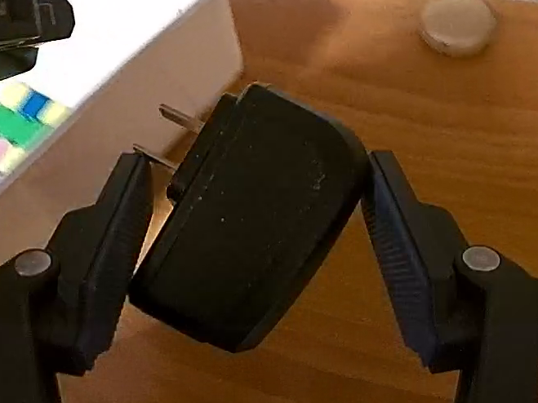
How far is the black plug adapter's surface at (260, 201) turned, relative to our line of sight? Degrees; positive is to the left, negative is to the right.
0
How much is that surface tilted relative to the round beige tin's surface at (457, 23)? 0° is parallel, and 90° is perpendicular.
18 deg.
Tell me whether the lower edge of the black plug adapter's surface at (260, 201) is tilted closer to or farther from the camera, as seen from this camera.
Closer.
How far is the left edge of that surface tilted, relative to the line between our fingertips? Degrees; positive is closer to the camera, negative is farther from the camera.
0
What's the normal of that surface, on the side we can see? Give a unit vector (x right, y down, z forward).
x=0.02, y=-0.27, z=-0.96
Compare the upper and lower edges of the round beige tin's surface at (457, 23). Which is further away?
Upper.
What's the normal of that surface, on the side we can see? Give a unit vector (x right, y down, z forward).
x=-0.24, y=-0.42, z=-0.87
